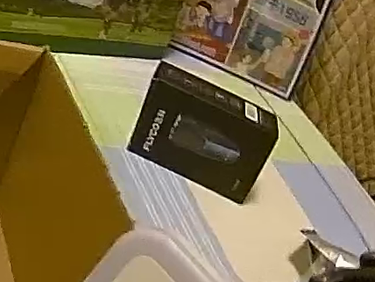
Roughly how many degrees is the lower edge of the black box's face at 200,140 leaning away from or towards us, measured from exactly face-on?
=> away from us by 27 degrees
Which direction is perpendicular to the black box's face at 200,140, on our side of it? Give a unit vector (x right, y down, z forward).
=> (-0.03, 0.45, -0.89)
